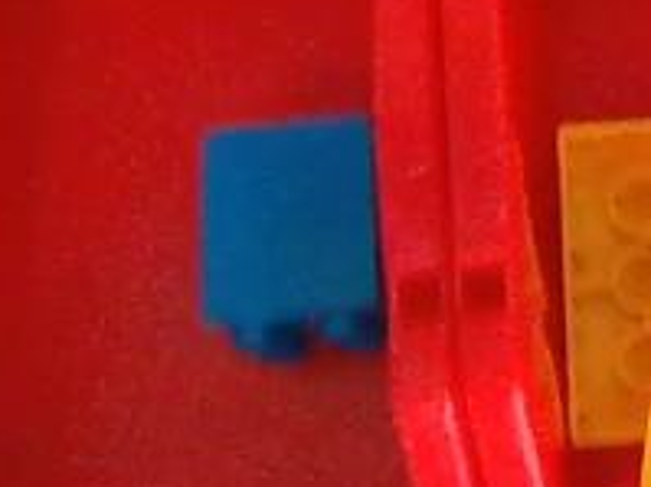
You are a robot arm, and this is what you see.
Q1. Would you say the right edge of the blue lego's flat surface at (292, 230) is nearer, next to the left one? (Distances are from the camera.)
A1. Yes

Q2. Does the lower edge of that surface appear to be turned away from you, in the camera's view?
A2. No

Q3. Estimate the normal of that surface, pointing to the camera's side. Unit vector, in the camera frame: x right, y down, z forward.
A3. [-0.27, -0.22, -0.94]

